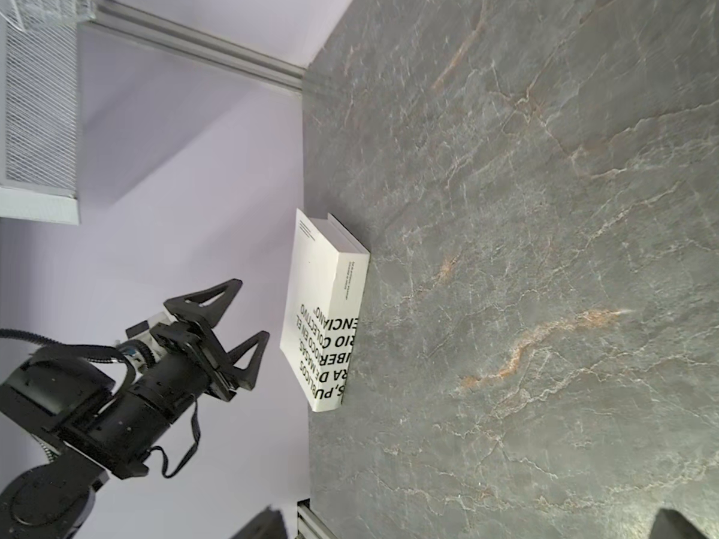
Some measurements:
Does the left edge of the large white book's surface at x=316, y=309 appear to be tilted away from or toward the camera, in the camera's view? away
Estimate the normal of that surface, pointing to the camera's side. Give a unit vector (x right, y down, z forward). [-0.90, -0.01, -0.43]
